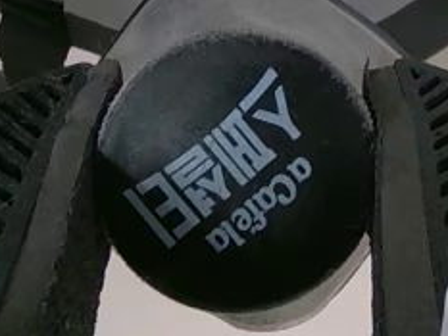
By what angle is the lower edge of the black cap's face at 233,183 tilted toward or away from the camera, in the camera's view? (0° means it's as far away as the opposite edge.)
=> Away from the camera by 16°
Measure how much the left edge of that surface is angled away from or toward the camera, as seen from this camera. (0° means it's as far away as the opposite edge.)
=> Away from the camera by 5°
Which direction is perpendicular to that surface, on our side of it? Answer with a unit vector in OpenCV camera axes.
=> [-0.10, 0.25, -0.96]
